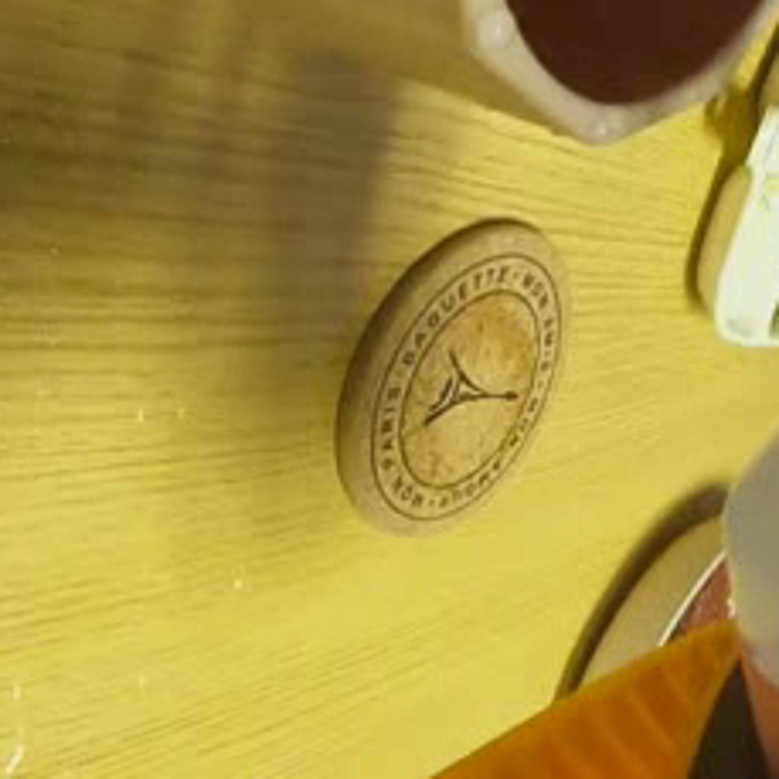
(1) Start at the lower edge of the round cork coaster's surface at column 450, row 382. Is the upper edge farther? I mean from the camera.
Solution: no
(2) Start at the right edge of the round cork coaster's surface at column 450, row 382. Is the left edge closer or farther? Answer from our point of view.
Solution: closer
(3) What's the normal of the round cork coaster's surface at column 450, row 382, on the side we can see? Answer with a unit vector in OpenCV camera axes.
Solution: [0.69, 0.27, -0.67]
